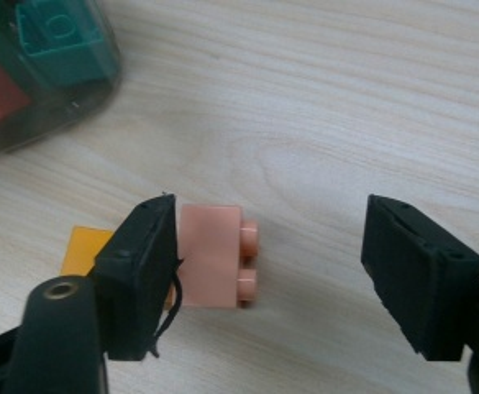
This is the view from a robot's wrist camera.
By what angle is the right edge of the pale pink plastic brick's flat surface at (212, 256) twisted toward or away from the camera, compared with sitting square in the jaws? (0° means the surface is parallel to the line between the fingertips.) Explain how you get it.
Normal (right, down, forward): [-0.07, -0.30, -0.95]
Line between the fingertips: [1.00, 0.01, 0.00]
Result: Toward by 4°.
